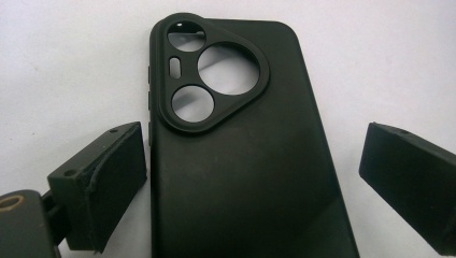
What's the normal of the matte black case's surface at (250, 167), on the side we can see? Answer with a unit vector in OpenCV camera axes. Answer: [0.14, -0.34, -0.93]
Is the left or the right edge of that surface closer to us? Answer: left
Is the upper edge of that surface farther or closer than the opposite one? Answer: farther
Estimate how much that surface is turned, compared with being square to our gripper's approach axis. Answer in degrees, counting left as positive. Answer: -10
